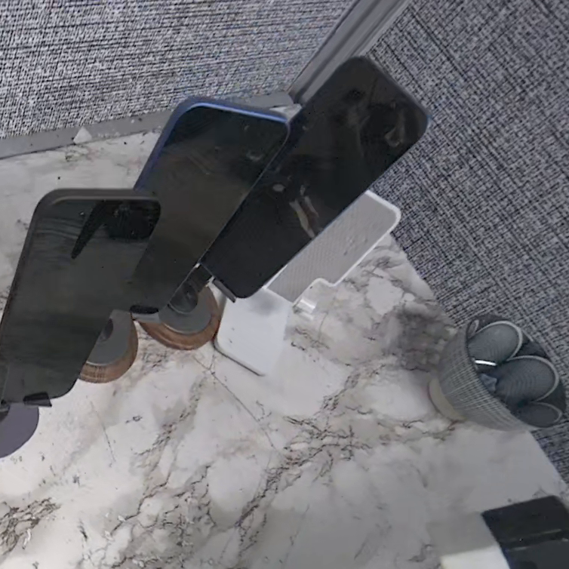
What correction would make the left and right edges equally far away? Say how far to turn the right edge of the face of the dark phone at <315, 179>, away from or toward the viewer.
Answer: turn it away from the viewer by 2 degrees
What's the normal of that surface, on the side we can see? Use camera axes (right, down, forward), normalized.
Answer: (-0.07, 0.21, -0.98)
